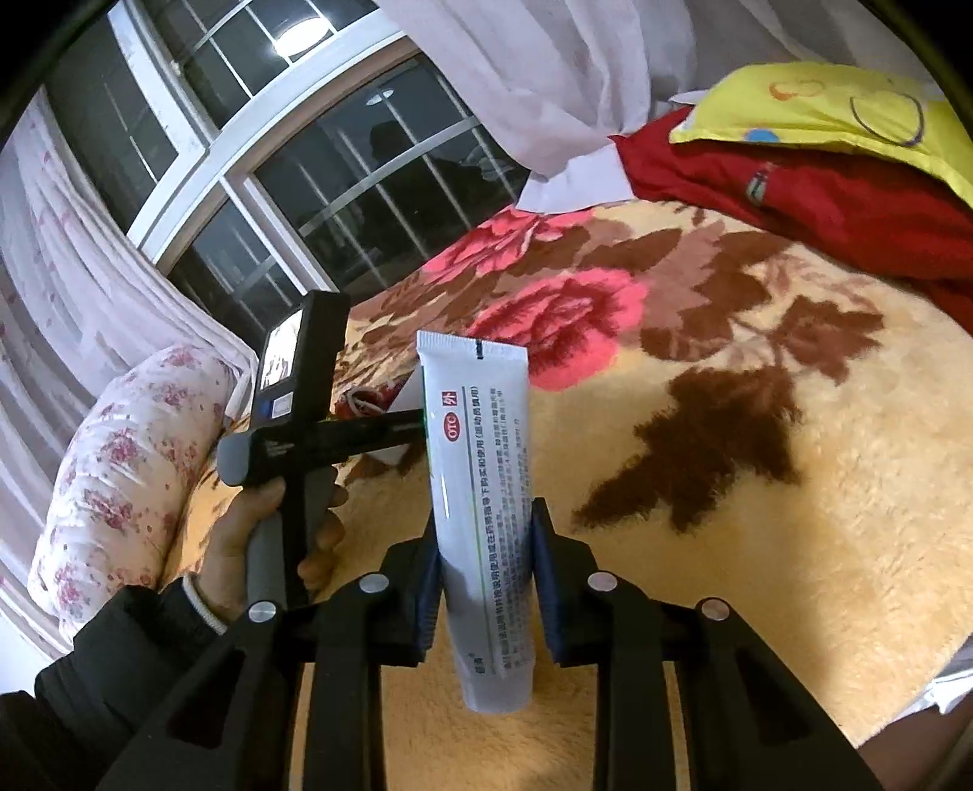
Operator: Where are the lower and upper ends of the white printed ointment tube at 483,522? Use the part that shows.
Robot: 498,713 and 471,327
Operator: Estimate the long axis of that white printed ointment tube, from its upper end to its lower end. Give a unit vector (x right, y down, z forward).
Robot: x=0.06, y=0.99, z=-0.11
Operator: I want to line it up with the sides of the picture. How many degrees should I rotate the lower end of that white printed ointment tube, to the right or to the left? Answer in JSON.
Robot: {"turn": "left", "degrees": 4}
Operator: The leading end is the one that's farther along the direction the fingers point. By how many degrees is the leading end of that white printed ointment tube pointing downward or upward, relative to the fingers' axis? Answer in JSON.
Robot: {"direction": "up", "degrees": 73}
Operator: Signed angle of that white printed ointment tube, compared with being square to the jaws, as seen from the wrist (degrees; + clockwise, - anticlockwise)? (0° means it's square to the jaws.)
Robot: -4
